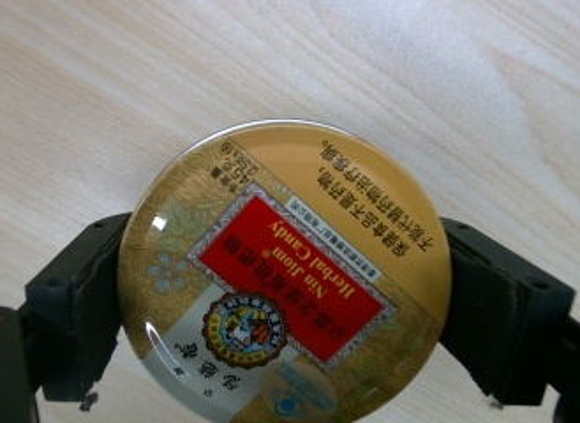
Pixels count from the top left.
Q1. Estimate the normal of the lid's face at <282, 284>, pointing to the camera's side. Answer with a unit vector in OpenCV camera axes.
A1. x=0.11, y=0.16, z=-0.98

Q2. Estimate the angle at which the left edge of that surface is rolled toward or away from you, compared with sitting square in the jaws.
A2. Away by 2°.

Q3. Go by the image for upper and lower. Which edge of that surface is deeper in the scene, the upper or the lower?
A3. Lower.

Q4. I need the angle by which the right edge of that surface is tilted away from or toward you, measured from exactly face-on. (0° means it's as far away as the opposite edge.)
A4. Away by 5°.

